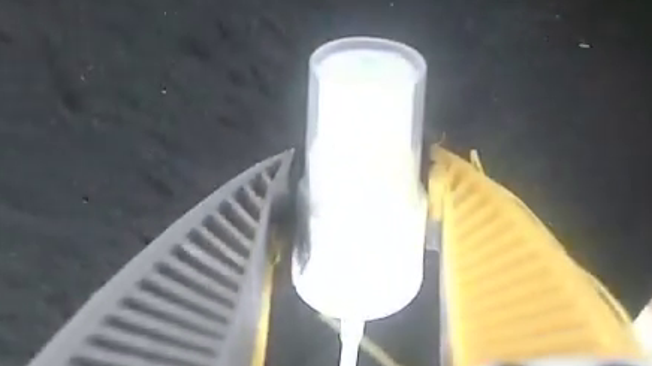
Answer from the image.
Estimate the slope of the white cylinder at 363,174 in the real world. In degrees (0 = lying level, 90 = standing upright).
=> 15°
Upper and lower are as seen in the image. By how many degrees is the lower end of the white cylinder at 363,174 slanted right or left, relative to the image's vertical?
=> left by 1°
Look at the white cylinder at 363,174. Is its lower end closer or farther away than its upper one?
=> farther away
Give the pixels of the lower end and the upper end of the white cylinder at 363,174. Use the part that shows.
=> 361,320 and 365,38
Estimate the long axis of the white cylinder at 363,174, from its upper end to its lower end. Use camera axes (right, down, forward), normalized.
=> x=0.00, y=0.96, z=0.28
